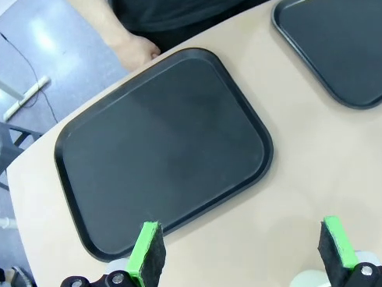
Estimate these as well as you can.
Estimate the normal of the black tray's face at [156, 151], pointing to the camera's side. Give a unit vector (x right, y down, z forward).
(-0.26, -0.29, -0.92)
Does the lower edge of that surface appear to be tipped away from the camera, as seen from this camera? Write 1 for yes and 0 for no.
0
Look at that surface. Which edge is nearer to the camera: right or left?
right
